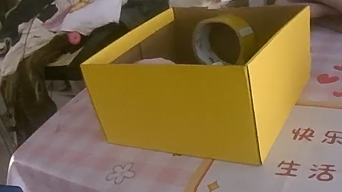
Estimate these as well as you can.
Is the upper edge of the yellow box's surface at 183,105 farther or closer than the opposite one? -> Closer.
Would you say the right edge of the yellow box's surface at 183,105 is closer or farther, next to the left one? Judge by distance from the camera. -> Closer.
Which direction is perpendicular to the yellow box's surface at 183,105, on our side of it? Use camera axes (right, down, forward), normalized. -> [-0.52, 0.50, -0.69]
